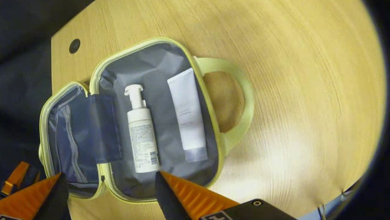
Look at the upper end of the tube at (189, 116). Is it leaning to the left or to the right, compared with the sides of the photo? to the left
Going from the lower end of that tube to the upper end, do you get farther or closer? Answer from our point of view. farther
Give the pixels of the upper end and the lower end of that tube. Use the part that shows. (178, 70) and (196, 161)
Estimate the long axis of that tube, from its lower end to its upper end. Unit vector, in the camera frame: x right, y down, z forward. [-0.20, -0.96, 0.19]
